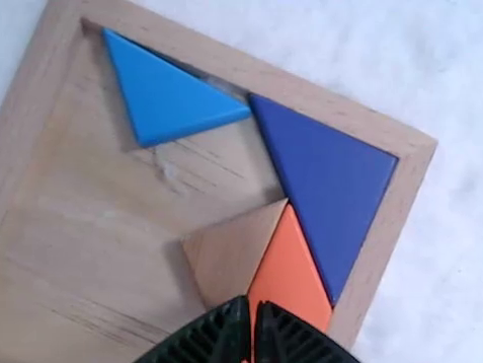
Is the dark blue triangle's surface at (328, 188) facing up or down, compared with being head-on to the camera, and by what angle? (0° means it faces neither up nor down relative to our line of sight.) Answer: up by 6°
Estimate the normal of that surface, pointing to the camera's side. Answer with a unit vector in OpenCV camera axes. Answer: x=0.04, y=-0.12, z=-0.99
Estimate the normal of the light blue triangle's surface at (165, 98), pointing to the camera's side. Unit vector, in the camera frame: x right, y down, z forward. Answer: x=0.03, y=-0.12, z=-0.99
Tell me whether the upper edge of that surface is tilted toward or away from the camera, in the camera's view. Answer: away
